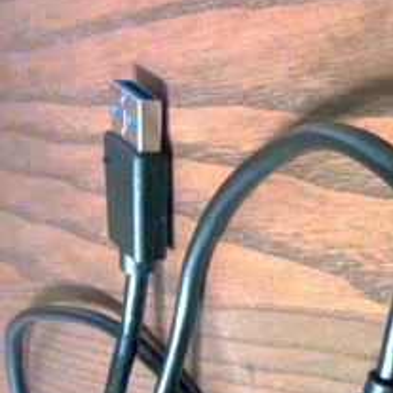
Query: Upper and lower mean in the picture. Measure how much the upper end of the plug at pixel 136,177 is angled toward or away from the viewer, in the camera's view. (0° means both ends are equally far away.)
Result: 21 degrees toward
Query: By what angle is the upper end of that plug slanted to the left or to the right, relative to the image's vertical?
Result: 2 degrees left
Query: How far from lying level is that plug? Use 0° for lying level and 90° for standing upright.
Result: 2 degrees
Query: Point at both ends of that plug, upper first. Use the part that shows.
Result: 132,82 and 140,268
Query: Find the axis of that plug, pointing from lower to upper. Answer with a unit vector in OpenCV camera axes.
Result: [0.04, -0.93, -0.37]
